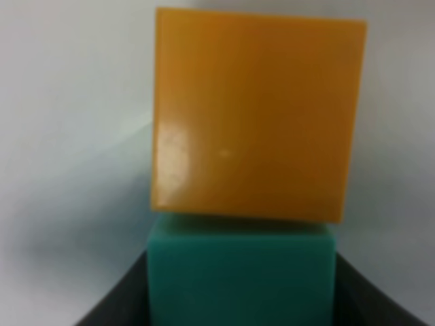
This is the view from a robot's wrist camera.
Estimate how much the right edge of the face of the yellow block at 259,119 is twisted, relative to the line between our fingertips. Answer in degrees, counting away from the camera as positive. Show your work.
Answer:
Normal (right, down, forward): (-0.04, 0.16, -0.99)
Line between the fingertips: (1.00, -0.01, 0.00)
Result: -3
